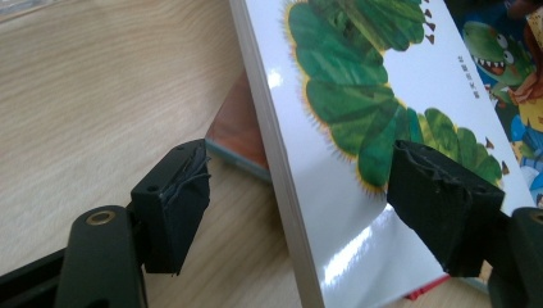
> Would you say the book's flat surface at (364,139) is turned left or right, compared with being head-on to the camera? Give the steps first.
Normal (right, down, forward): x=0.35, y=-0.27, z=-0.90
Result: right
